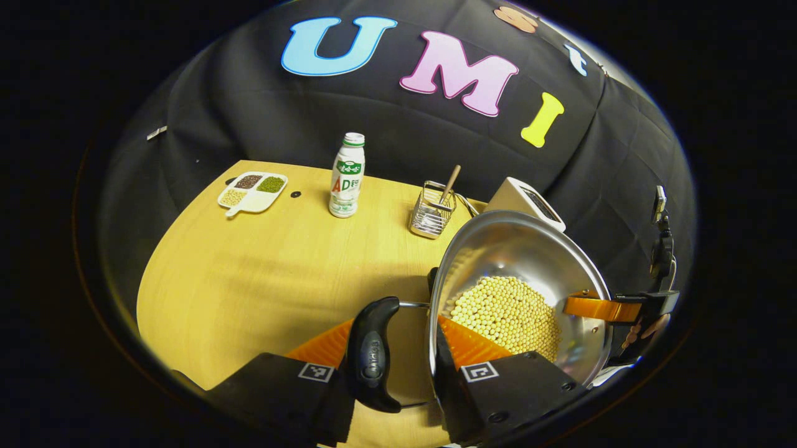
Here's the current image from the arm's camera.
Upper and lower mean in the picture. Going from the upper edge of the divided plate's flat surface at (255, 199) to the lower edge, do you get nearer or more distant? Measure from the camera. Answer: nearer
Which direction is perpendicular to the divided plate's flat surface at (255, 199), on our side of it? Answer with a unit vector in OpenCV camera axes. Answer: (0.31, -0.67, -0.67)
